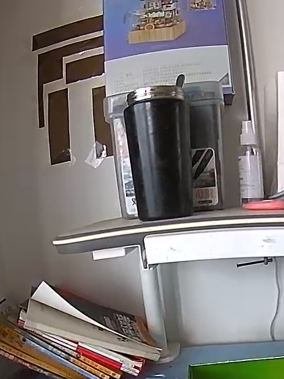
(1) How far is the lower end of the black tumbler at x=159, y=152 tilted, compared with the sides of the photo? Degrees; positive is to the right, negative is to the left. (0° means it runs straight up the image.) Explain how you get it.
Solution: Ends: lower x=170, y=218; upper x=150, y=86
Result: 9
